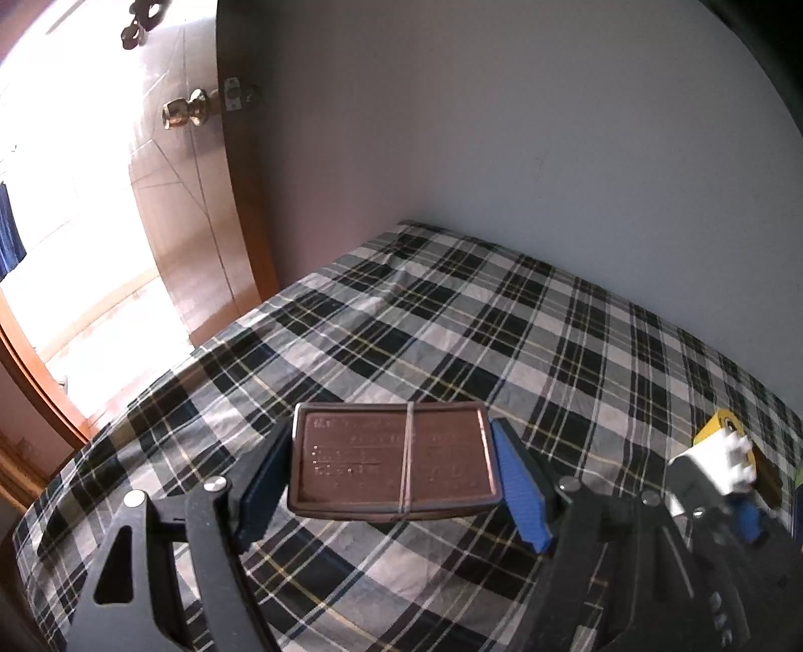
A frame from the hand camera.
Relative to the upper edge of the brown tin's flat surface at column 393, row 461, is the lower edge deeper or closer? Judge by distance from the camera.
closer
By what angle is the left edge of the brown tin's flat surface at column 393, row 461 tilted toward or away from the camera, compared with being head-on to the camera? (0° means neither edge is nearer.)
toward by 3°
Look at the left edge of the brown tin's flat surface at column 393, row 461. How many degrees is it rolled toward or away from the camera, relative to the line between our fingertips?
toward by 1°
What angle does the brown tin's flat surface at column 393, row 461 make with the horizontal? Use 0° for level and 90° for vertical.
8°
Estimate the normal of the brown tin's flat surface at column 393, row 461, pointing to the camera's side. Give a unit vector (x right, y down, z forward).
x=0.06, y=-0.68, z=-0.73
